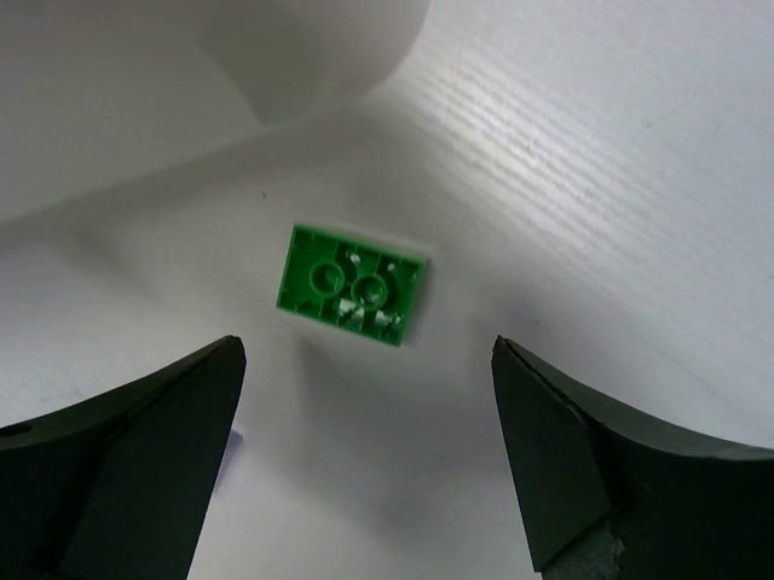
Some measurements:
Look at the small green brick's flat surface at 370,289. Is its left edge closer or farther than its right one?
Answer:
Farther
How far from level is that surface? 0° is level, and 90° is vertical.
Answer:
2 degrees
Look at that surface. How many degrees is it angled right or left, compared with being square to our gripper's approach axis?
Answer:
Left by 14 degrees
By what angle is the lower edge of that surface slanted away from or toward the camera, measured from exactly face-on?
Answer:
Away from the camera by 7 degrees
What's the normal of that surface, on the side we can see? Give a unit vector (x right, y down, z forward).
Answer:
x=-0.19, y=0.12, z=-0.98
